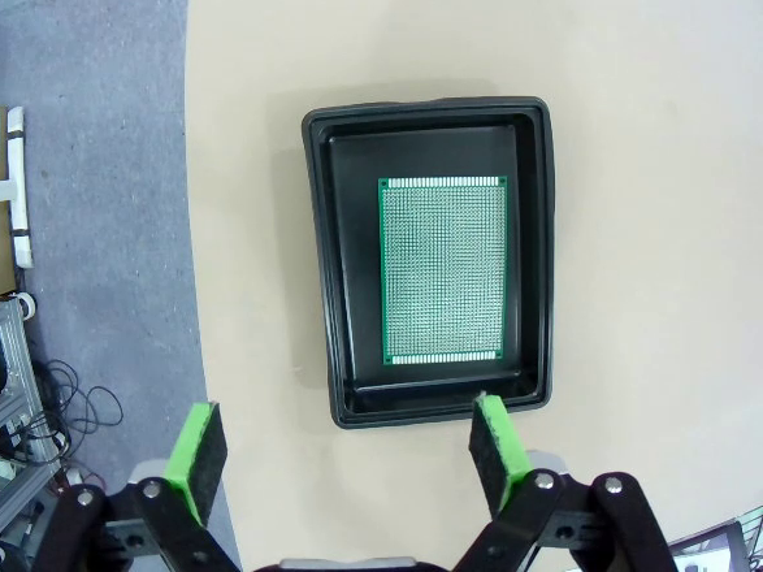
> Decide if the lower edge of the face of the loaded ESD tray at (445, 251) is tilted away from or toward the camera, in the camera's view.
away
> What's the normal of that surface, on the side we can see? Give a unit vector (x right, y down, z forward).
[0.03, 0.26, -0.96]
